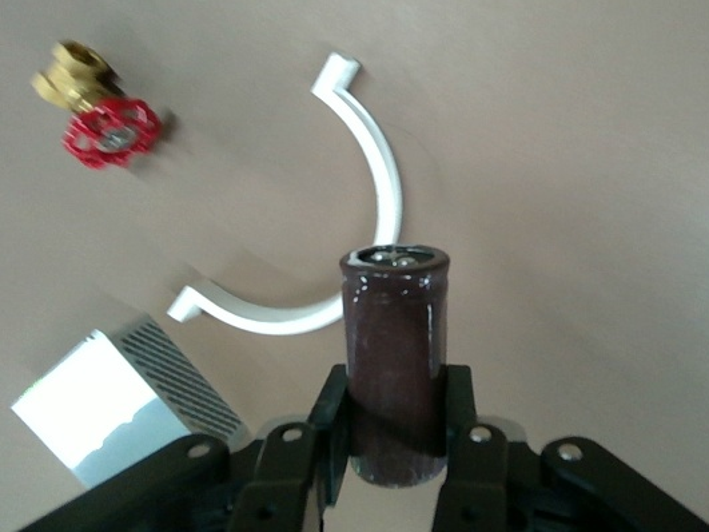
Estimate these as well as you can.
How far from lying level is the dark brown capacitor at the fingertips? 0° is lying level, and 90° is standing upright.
3°
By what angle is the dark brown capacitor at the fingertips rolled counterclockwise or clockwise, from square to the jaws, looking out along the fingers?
0°
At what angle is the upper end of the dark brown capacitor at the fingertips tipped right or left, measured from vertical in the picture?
Left by 2°
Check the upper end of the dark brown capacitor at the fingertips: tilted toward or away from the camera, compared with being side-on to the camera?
Toward the camera
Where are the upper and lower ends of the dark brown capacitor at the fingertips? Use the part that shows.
(392, 246) and (400, 486)
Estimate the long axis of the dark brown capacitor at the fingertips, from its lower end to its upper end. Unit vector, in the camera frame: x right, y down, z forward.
(-0.05, -0.97, -0.25)
